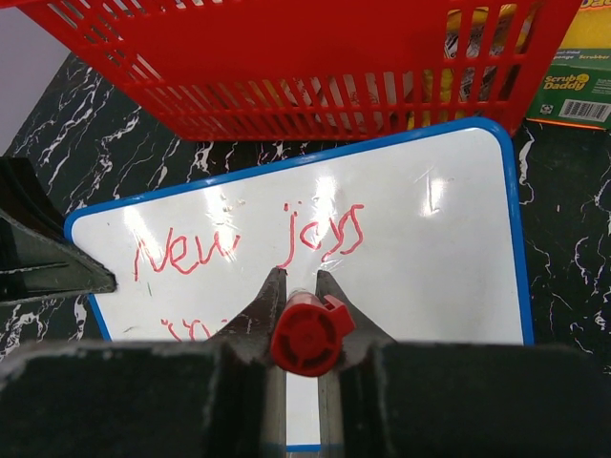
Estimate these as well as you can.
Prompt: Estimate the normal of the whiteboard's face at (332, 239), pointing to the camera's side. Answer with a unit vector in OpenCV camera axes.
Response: x=-0.22, y=0.23, z=-0.95

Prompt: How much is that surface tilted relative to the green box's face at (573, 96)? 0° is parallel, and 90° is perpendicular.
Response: 55 degrees

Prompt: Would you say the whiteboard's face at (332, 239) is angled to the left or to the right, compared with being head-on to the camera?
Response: left

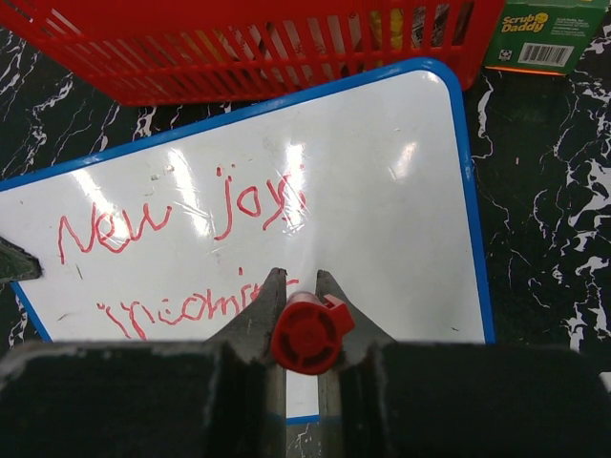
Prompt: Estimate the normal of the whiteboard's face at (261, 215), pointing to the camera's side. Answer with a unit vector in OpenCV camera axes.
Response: x=-0.15, y=0.32, z=-0.94

